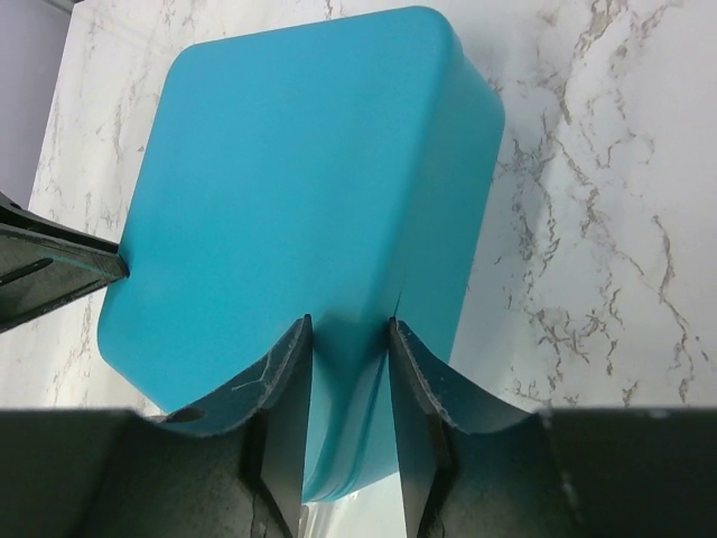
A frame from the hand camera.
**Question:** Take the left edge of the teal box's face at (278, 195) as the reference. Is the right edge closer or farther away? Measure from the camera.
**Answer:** Closer

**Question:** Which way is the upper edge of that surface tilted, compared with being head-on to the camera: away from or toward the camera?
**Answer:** Away

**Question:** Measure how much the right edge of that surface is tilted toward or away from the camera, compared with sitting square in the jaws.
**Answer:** 34° toward

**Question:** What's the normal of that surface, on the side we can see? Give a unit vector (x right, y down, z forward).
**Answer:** (-0.56, -0.18, -0.81)

